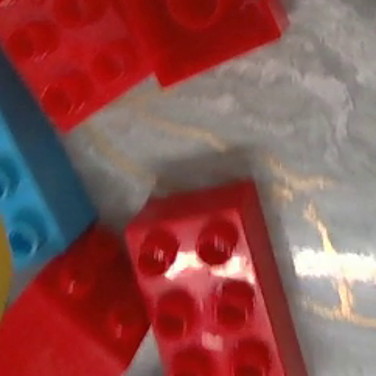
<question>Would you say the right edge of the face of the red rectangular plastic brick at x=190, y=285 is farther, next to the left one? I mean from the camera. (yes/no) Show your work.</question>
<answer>Normal (right, down, forward): x=-0.26, y=0.36, z=-0.89
Result: no</answer>
